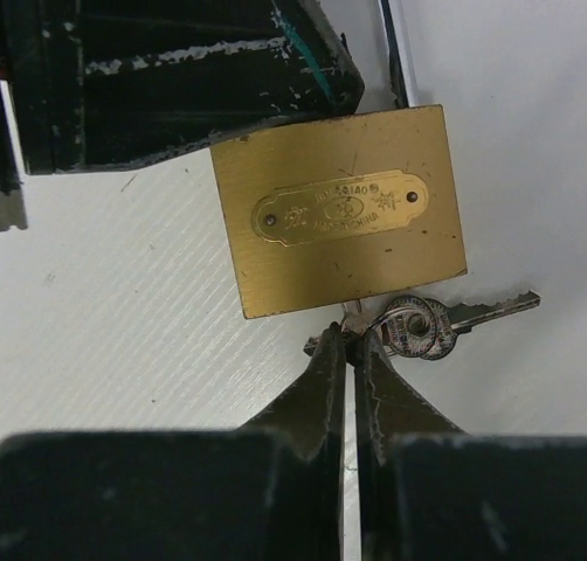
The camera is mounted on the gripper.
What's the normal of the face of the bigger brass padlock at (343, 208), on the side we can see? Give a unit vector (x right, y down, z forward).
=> x=-0.03, y=0.13, z=-0.99
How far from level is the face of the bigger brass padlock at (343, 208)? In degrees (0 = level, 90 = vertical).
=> 10 degrees
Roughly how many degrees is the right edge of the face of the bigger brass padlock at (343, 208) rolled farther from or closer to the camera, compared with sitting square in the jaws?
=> 5 degrees farther
